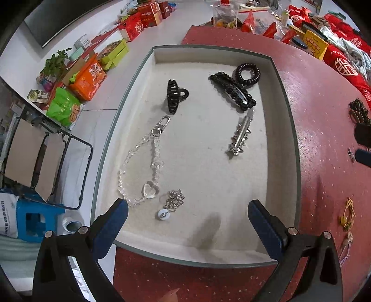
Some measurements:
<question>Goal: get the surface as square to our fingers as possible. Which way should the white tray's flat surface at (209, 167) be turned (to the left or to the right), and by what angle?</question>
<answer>turn it right by 7°</answer>
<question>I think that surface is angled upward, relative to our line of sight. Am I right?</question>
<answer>yes</answer>
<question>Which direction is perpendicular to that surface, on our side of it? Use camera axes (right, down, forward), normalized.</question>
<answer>x=-0.10, y=-0.34, z=-0.93</answer>
